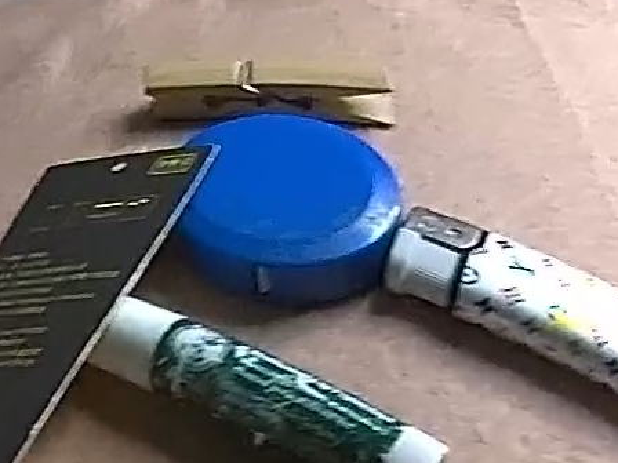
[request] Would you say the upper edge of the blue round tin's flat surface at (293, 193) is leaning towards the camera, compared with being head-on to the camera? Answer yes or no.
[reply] no
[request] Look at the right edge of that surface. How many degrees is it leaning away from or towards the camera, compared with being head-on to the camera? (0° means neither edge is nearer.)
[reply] 4° towards the camera
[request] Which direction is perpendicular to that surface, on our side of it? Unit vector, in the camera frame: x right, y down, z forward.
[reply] x=-0.03, y=-0.72, z=-0.69
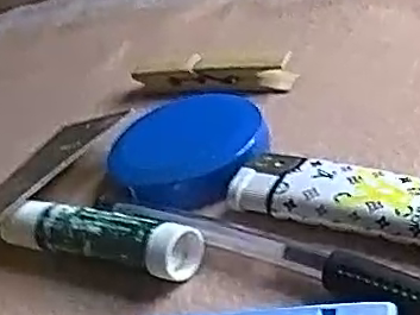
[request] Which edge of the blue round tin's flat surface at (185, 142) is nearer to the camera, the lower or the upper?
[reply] the lower edge
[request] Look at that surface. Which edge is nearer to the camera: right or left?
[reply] the right edge
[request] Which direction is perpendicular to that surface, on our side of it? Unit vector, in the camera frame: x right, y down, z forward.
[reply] x=-0.27, y=-0.76, z=-0.59
